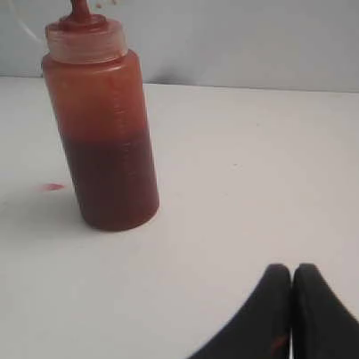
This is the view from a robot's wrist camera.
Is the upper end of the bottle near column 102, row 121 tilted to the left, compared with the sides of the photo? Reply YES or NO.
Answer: YES
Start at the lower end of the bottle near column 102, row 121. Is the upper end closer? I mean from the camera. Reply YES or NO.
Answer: YES
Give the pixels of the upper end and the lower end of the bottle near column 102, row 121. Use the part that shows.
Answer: column 80, row 0 and column 121, row 230
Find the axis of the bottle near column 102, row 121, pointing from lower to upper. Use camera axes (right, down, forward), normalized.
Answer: x=-0.06, y=-0.85, z=-0.52
